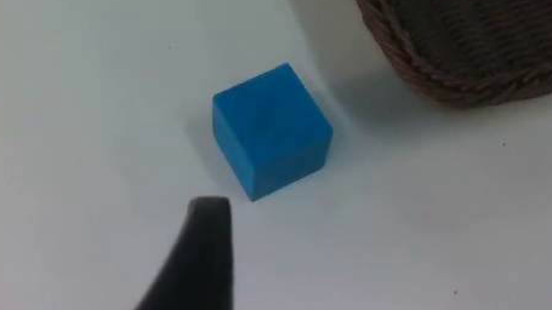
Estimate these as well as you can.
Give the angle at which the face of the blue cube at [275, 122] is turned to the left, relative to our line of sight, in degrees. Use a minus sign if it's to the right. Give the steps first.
Normal (right, down, forward): x=0.06, y=-0.41, z=-0.91
Result: -4
